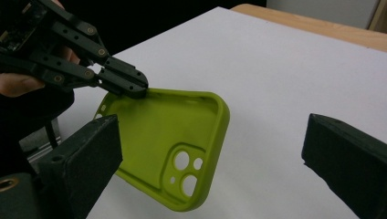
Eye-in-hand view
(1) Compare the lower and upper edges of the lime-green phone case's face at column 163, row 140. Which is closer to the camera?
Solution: Lower.
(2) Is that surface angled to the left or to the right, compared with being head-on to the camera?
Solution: Left.
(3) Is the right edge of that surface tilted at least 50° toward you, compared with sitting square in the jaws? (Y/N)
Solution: N
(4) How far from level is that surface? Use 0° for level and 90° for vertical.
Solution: 29°.
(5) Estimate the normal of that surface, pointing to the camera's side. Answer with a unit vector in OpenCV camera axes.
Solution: x=-0.56, y=-0.35, z=-0.75
